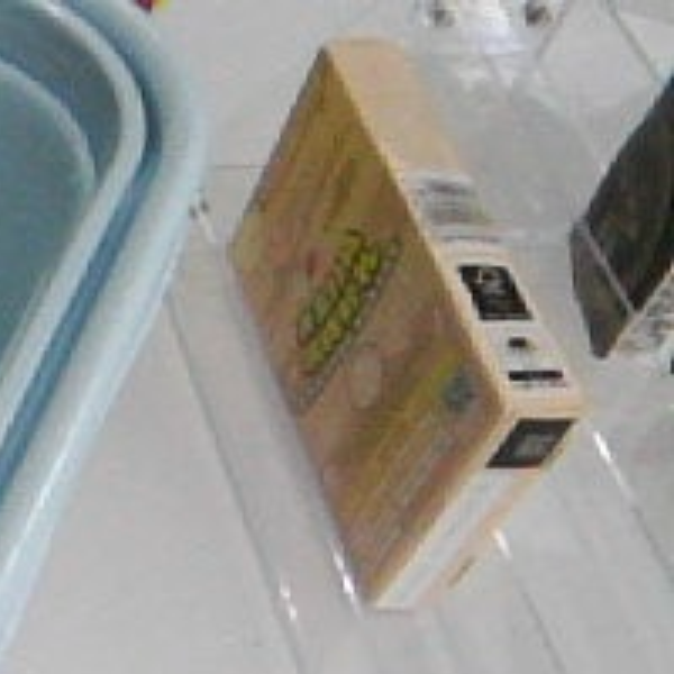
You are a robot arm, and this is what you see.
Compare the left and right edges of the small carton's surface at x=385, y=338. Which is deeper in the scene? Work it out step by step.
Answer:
Normal (right, down, forward): [-0.87, -0.04, -0.49]
Result: The left edge
